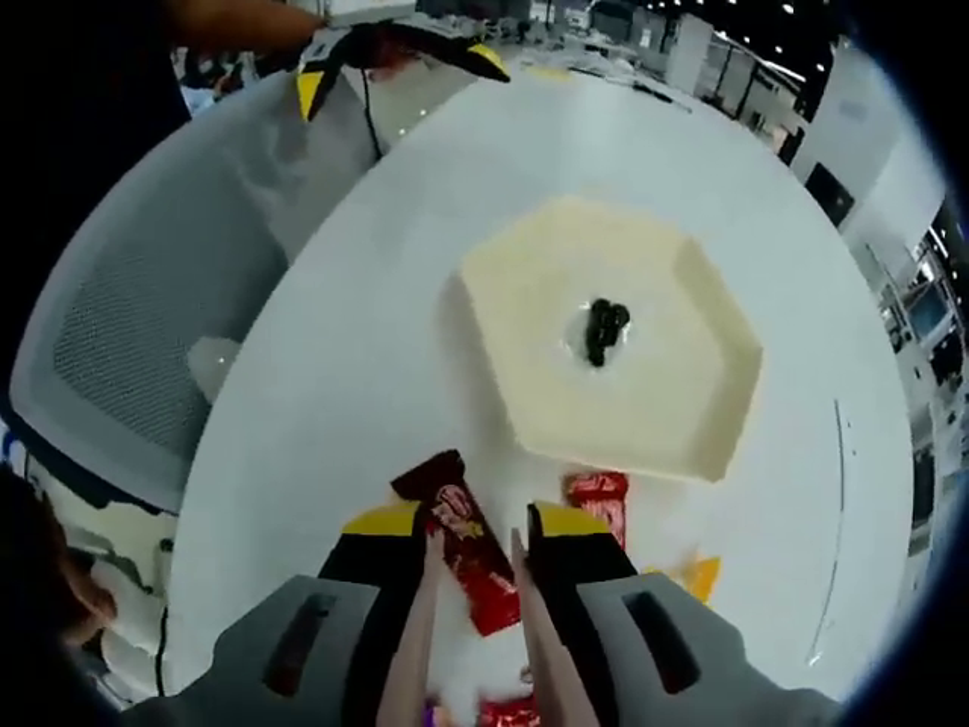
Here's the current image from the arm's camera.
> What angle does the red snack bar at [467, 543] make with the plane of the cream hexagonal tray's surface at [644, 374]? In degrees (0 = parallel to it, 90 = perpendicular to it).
0 degrees
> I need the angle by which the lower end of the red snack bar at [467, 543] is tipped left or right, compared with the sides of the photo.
24 degrees right
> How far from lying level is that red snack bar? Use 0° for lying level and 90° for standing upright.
0 degrees
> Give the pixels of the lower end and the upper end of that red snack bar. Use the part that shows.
[508, 626] and [431, 457]
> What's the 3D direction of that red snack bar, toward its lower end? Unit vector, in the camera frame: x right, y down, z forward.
[0.40, 0.83, -0.39]
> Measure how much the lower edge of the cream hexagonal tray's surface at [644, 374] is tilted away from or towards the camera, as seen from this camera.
28 degrees towards
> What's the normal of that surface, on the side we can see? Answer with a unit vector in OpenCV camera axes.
[0.05, -0.45, -0.89]
